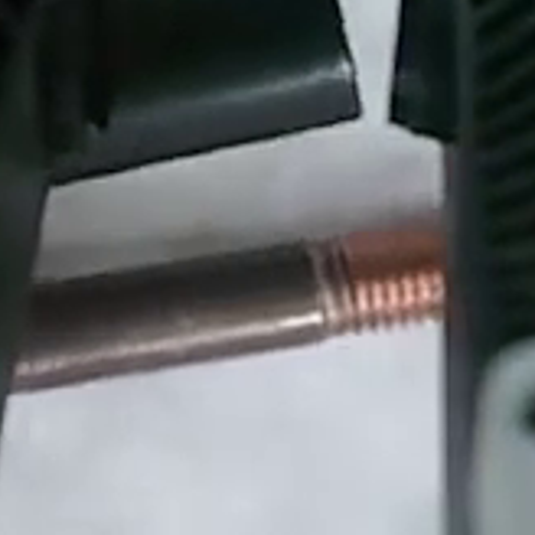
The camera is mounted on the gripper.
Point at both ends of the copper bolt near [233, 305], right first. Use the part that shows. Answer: [451, 264] and [10, 348]
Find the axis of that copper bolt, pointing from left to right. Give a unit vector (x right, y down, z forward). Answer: x=0.98, y=-0.17, z=0.10
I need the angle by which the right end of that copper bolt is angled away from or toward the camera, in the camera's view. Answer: away by 5°
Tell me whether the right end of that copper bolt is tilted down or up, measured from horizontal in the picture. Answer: up
